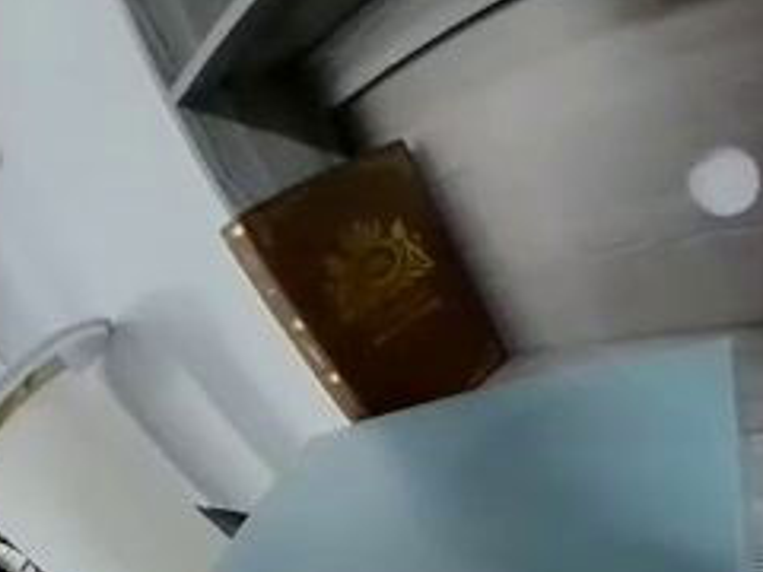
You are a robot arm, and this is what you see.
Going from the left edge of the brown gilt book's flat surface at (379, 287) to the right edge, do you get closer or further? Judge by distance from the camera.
further
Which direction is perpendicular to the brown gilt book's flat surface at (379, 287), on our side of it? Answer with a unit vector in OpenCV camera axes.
[0.47, -0.15, -0.87]
